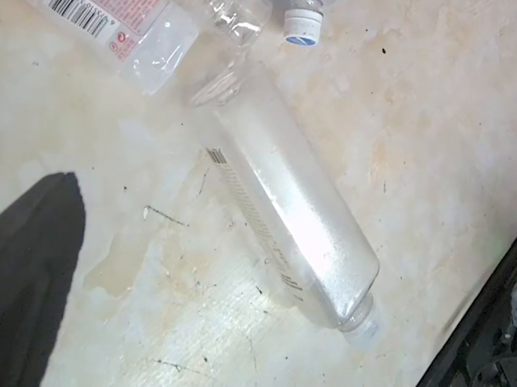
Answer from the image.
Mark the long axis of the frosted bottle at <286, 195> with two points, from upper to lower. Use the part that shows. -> <218, 74> and <369, 342>
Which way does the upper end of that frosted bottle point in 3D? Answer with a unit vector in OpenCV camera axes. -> [-0.53, -0.77, -0.36]
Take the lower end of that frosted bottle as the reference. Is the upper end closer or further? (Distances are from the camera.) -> closer
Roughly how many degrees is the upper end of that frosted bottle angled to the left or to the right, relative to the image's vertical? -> 29 degrees left
